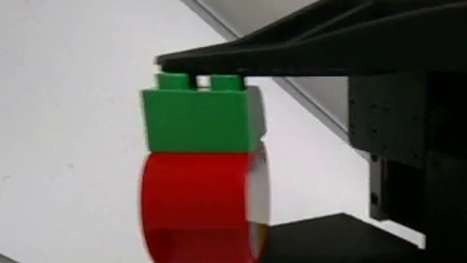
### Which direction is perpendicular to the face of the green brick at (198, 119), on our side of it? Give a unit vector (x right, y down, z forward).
x=-0.18, y=0.10, z=-0.98

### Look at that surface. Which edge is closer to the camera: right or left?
Right.

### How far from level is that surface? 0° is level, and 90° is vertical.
65°.

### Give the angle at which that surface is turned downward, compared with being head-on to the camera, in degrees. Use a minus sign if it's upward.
5

